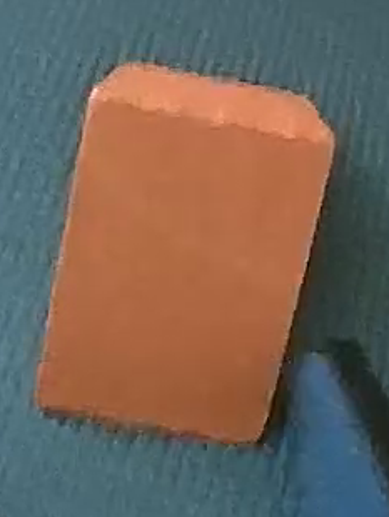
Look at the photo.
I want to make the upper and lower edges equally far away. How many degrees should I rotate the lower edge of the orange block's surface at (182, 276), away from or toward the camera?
turn it 24° toward the camera
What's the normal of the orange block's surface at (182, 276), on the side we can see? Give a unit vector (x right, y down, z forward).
[-0.03, 0.39, -0.92]
